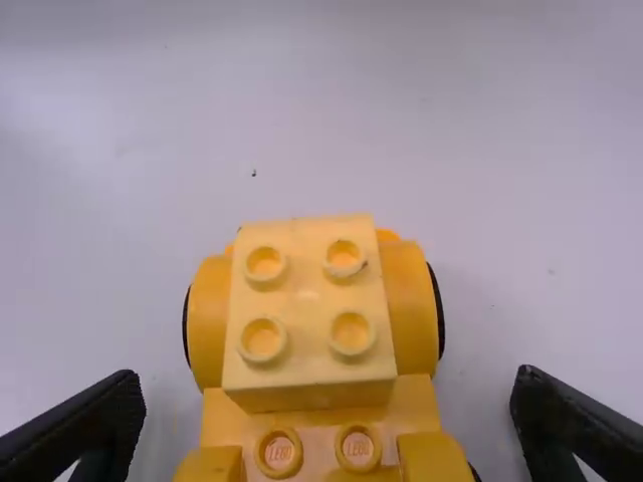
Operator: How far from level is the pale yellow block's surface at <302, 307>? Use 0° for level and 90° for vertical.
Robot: 2°
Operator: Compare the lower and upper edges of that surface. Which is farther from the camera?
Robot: upper
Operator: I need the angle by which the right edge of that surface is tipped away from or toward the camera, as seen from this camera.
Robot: 7° toward
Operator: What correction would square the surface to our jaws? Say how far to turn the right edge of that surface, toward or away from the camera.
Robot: turn it 3° away from the camera
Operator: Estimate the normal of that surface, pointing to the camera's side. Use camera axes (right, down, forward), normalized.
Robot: [-0.07, -0.54, -0.84]
